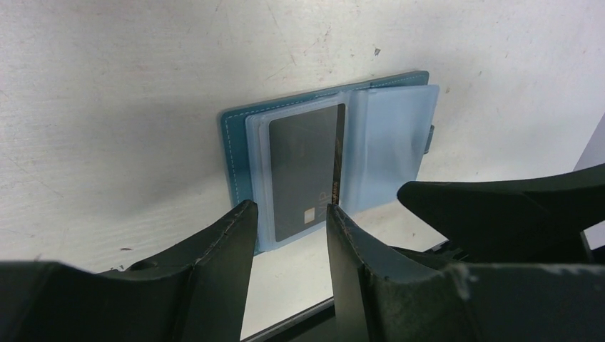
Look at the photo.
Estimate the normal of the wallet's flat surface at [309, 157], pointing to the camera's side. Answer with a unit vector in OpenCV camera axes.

x=0.50, y=0.41, z=-0.76

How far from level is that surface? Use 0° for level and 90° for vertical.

3 deg.

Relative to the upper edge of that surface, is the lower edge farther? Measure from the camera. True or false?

True.

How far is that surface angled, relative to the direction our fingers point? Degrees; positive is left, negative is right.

-32

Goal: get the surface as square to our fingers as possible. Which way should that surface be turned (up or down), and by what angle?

Turn it 22 deg down.

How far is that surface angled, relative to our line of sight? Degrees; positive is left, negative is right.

-34

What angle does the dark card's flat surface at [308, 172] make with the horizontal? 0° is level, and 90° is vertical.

1 deg.

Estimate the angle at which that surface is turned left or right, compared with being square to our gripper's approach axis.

35 deg right.

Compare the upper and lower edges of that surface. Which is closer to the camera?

Upper.

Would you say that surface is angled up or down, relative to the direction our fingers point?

Up.

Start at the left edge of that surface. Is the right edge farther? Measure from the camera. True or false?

True.

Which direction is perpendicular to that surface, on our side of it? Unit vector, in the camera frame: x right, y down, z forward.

x=0.54, y=0.40, z=-0.74

